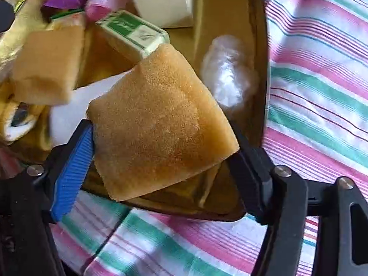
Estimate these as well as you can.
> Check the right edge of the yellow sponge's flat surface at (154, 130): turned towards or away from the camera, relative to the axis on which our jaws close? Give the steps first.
Normal (right, down, forward): [-0.30, 0.09, -0.95]
Line between the fingertips: [0.99, -0.02, 0.12]
Result: towards the camera
